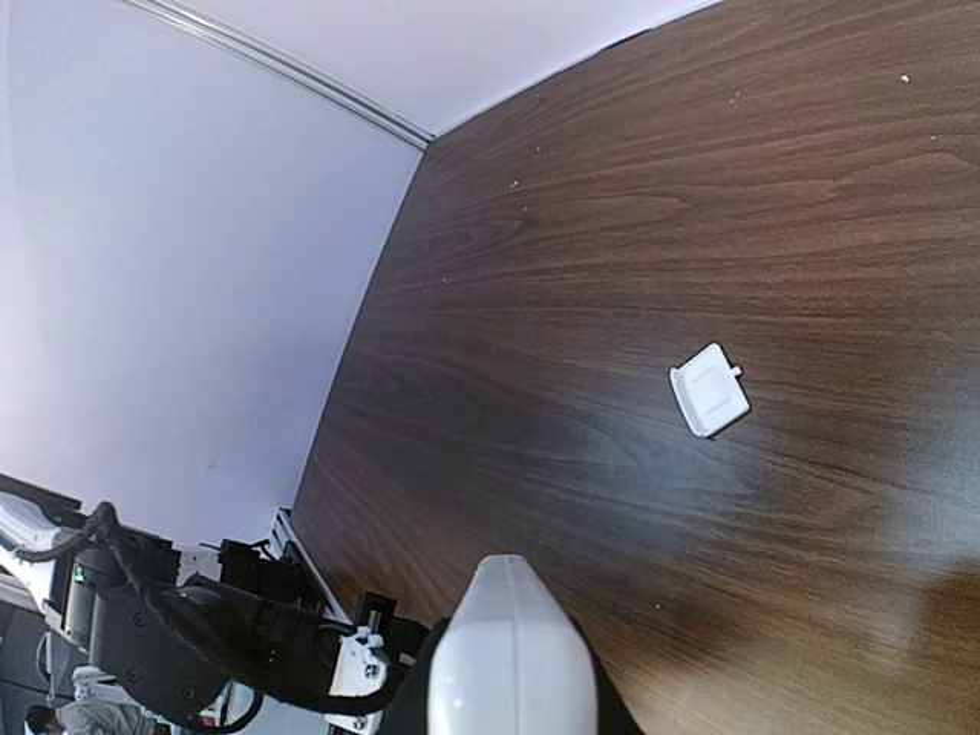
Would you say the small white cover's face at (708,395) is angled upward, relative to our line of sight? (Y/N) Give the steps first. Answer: Normal (right, down, forward): x=-0.77, y=-0.32, z=-0.55
Result: Y
